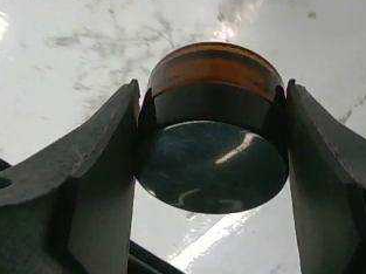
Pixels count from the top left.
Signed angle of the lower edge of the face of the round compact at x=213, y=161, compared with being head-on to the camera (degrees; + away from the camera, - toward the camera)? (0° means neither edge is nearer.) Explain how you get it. Normal (right, down, forward): [-0.08, 0.72, -0.69]
Result: 49
